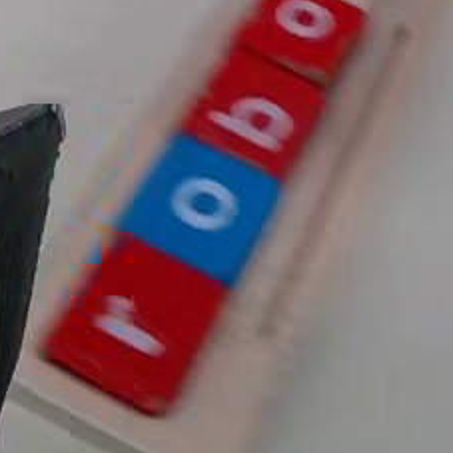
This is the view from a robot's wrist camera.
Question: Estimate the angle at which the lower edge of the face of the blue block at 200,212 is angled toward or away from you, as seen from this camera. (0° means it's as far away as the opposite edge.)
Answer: 29° toward.

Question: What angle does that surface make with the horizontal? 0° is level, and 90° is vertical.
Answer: 1°.

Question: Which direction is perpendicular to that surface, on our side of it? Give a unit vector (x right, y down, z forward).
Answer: [0.05, -0.47, -0.88]

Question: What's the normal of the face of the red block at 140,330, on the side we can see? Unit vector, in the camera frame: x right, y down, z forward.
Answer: [0.05, -0.46, -0.89]

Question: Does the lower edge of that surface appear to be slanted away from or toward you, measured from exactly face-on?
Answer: Toward.

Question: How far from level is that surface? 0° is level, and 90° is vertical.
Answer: 1°.

